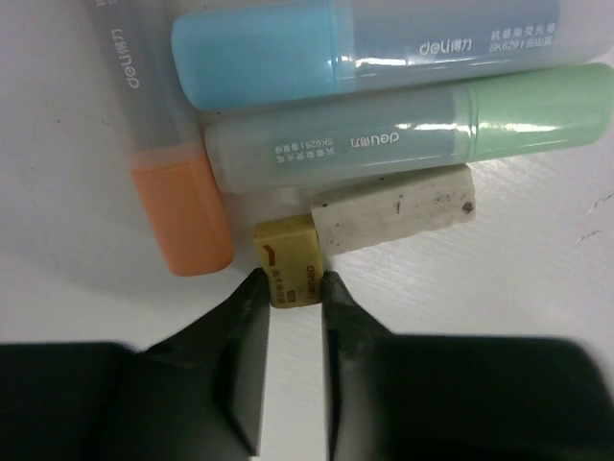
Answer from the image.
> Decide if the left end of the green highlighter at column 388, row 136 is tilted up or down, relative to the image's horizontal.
down
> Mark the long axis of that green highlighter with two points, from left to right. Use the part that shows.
column 210, row 163 and column 613, row 102
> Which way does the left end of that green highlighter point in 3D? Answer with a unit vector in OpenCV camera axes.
x=-0.99, y=0.13, z=0.10
